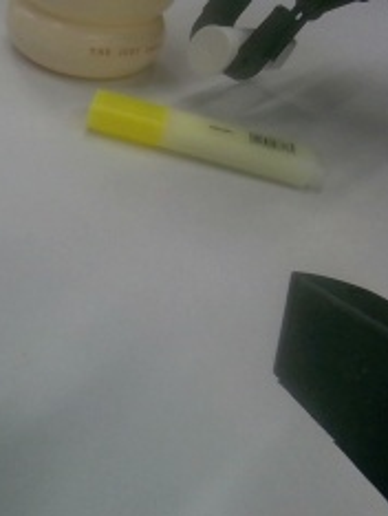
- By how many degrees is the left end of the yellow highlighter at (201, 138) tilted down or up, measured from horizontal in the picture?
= Up by 16 deg
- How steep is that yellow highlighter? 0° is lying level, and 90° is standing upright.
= 1 deg
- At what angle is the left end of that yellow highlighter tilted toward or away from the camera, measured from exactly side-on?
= Toward the camera by 8 deg
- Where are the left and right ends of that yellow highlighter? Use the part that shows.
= (90, 107) and (324, 174)
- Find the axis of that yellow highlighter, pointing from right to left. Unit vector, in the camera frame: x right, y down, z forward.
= (-0.93, -0.31, -0.20)
